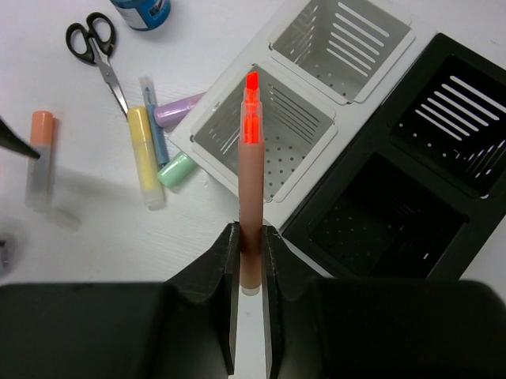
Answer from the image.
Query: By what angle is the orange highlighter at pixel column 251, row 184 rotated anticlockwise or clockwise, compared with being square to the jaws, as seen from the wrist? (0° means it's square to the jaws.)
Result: clockwise by 1°
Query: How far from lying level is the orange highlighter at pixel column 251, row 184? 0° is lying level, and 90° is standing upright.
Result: 29°
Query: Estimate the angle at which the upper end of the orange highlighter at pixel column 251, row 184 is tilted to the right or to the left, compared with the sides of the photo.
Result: right by 1°
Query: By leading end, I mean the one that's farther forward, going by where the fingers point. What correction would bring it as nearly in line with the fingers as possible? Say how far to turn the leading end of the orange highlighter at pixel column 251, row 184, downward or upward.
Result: turn it down by 62°
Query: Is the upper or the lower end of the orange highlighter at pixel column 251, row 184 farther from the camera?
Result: lower
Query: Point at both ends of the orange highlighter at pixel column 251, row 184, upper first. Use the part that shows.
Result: column 252, row 72 and column 250, row 294
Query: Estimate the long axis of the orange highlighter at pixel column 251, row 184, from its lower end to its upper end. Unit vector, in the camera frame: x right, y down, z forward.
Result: x=0.01, y=-0.93, z=-0.36
